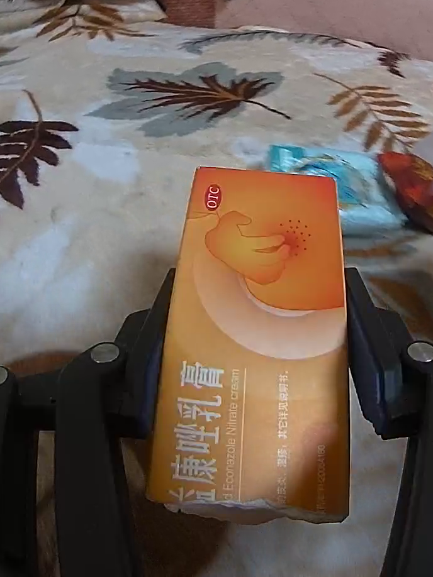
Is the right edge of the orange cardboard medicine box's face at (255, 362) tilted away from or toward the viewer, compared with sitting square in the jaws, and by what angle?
Away from the viewer by 6 degrees

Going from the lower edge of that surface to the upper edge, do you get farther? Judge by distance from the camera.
Yes

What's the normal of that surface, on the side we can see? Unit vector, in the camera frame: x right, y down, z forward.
x=0.02, y=-0.43, z=-0.90

